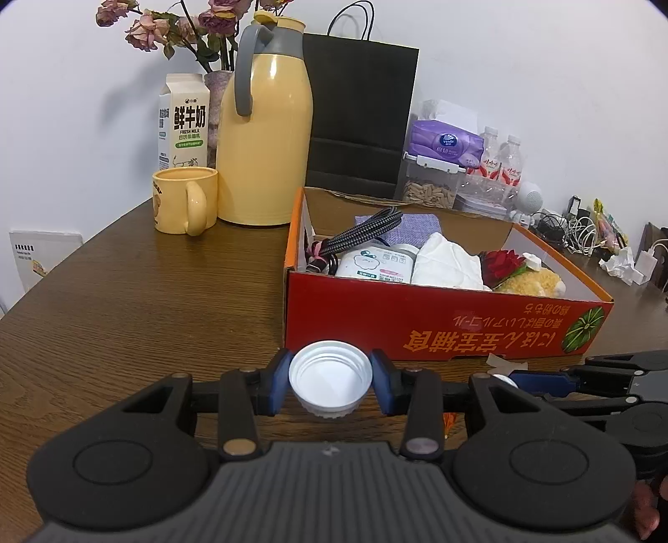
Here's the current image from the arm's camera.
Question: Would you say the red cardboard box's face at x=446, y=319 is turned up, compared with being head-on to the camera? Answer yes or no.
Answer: no

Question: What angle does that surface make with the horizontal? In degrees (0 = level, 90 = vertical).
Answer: 87°

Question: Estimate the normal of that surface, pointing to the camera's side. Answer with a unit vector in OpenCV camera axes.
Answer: (0.06, 0.52, -0.85)

